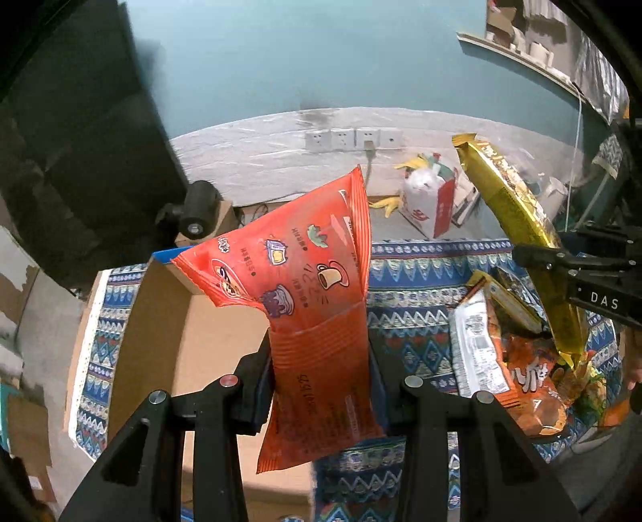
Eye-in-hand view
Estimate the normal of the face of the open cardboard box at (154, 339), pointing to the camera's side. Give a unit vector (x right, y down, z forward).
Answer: [0.99, -0.11, -0.12]
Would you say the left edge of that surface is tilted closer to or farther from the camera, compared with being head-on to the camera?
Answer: Closer.
